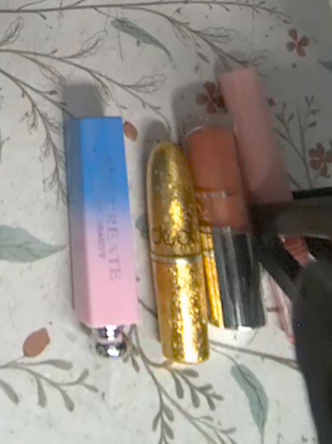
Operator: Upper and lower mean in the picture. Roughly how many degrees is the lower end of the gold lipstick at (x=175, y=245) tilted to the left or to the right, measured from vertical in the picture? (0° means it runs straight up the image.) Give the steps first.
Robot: Ends: lower (x=189, y=363); upper (x=163, y=142)
Result: 7° right
